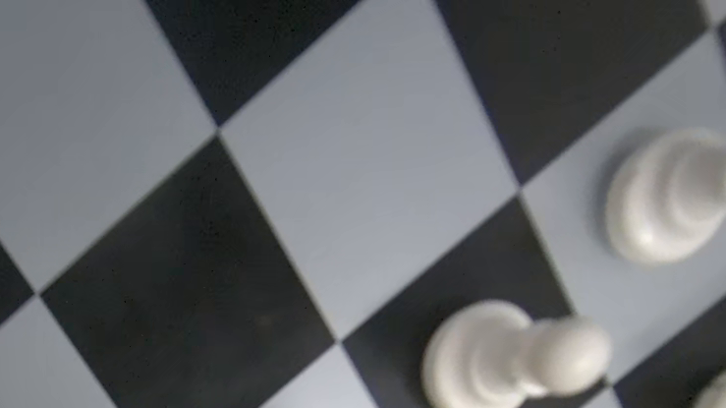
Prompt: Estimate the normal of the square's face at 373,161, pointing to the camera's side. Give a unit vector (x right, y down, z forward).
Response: x=0.39, y=-0.20, z=-0.90

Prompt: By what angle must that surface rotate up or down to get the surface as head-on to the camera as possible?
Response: turn it down by 15°

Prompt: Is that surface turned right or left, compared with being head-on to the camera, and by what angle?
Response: right by 24°

